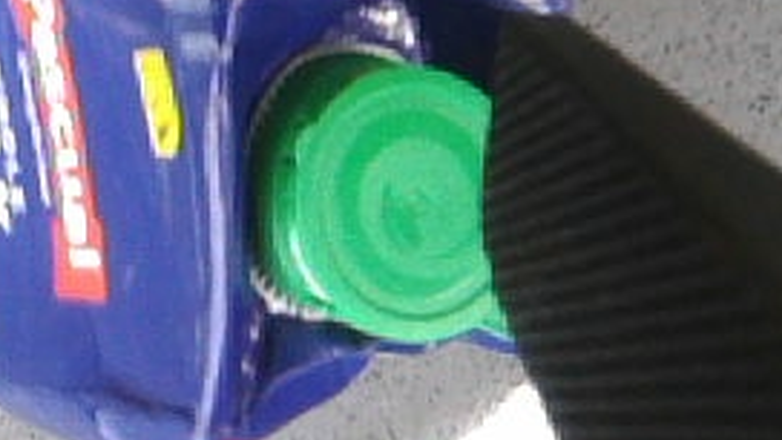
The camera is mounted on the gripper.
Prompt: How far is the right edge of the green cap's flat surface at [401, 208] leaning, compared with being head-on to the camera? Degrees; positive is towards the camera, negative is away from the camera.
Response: -28

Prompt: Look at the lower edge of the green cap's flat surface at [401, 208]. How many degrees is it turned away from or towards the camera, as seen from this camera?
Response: 2 degrees away from the camera

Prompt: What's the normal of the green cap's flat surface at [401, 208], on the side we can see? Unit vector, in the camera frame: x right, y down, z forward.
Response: (0.46, 0.04, -0.89)

